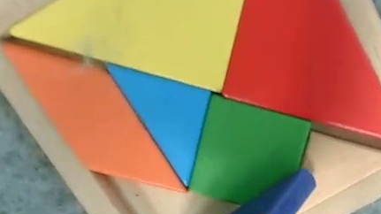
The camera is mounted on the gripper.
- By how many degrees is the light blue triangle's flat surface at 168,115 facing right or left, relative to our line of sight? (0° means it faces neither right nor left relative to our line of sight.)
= 14° left
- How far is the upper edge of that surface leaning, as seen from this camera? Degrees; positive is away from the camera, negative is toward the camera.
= -6
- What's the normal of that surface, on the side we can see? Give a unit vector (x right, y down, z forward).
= x=-0.19, y=0.08, z=-0.98
